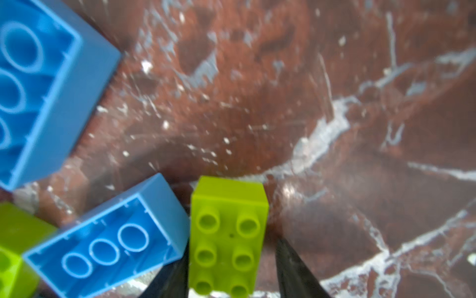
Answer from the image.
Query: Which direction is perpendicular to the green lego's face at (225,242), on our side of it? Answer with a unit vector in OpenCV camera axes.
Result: x=0.04, y=0.18, z=-0.98
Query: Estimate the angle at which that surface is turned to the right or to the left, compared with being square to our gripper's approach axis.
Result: 1 degree right
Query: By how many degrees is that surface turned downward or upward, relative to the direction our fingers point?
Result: 16 degrees up
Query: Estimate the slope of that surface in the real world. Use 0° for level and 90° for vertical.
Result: 5 degrees
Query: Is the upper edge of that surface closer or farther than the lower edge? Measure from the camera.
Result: closer
